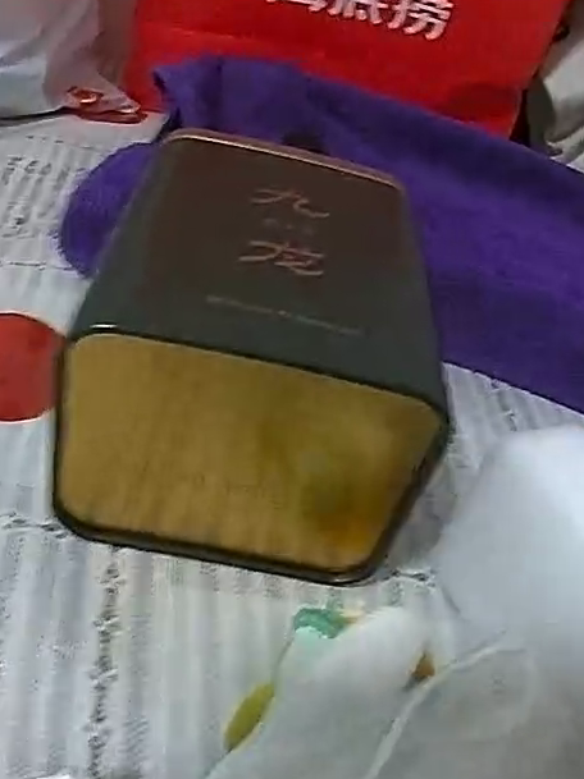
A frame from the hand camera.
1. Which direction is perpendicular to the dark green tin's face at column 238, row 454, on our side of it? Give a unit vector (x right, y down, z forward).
x=-0.04, y=0.60, z=-0.80
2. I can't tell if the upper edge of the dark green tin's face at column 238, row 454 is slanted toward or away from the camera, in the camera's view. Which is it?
Toward
